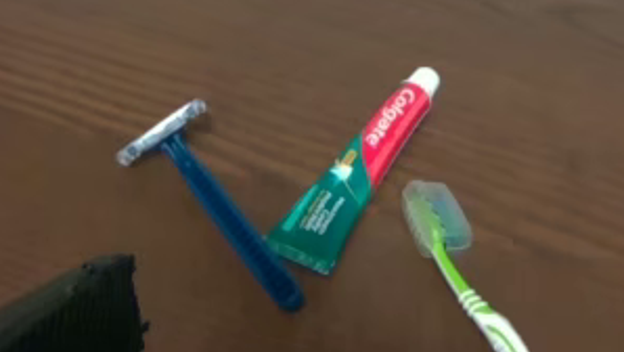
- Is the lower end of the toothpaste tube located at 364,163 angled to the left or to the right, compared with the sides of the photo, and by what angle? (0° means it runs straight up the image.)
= 37° to the left
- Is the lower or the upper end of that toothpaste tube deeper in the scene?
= The upper end
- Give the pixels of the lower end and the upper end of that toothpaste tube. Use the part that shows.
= 290,263 and 433,70
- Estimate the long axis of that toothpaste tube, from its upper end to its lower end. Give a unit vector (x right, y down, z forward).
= [-0.52, 0.65, -0.55]
